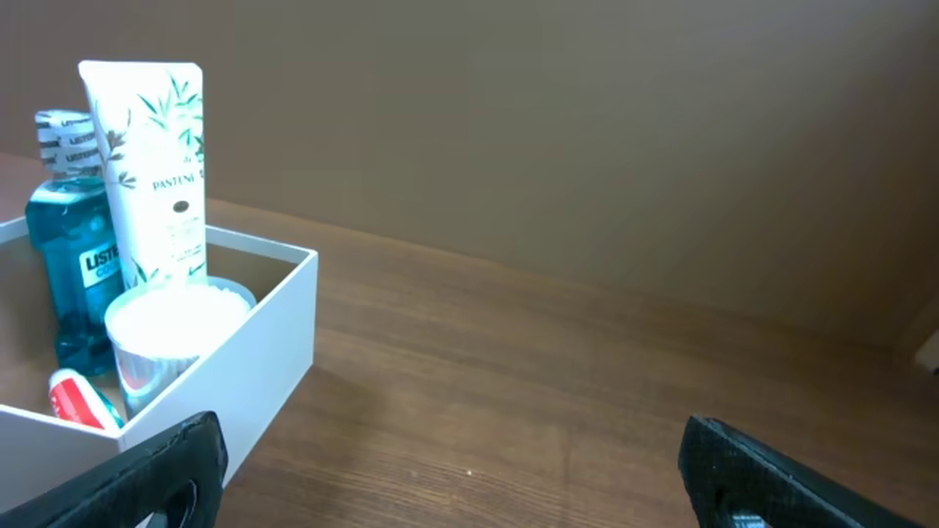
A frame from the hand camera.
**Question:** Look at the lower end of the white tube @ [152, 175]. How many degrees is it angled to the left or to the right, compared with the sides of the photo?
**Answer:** 8 deg to the right.

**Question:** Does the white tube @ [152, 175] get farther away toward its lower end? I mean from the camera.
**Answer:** Yes.

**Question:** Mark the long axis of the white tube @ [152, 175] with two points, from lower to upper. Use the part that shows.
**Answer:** [168, 282] and [135, 58]

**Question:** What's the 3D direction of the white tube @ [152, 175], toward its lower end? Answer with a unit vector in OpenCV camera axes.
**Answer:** [-0.10, 0.92, 0.37]

